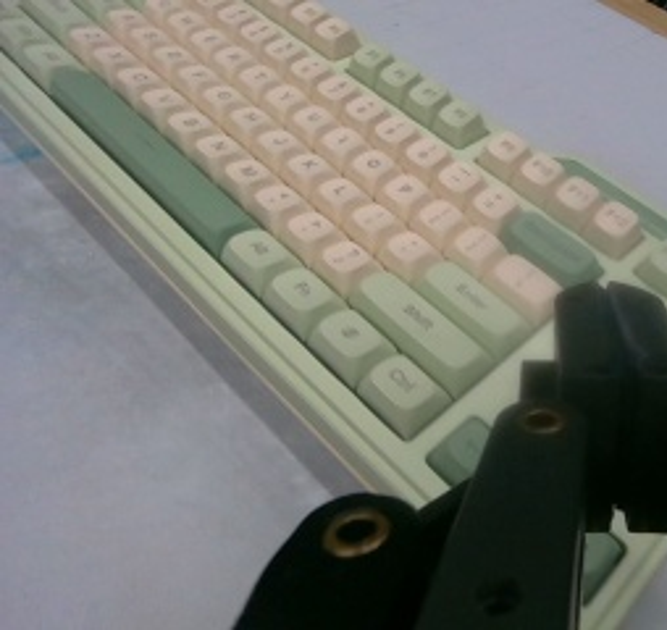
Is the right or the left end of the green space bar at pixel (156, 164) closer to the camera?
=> right
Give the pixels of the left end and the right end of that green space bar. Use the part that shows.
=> (57, 71) and (235, 239)
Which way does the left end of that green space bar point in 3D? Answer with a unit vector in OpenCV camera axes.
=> (-0.59, -0.59, 0.56)
